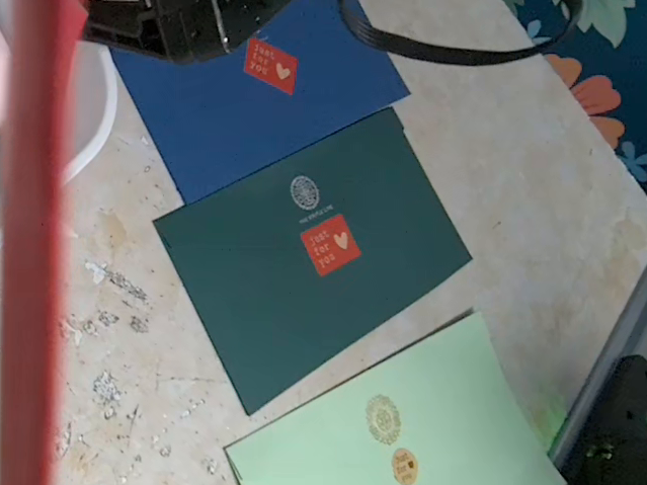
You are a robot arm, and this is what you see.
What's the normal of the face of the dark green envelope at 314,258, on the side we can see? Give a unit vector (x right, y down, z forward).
(0.68, -0.31, -0.67)
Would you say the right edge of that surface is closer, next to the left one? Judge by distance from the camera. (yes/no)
no
